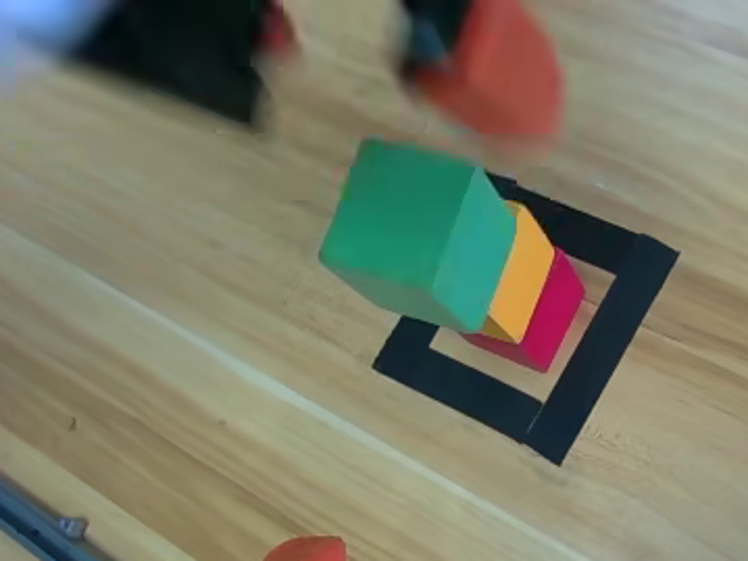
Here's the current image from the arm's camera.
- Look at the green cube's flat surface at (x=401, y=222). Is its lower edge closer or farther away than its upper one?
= Closer
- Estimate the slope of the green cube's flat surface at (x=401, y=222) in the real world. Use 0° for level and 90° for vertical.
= 4 degrees
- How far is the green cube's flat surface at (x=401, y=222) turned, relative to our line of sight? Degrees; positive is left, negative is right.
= 29
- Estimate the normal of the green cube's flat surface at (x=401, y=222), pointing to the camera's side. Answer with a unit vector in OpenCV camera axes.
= x=-0.47, y=-0.32, z=-0.82
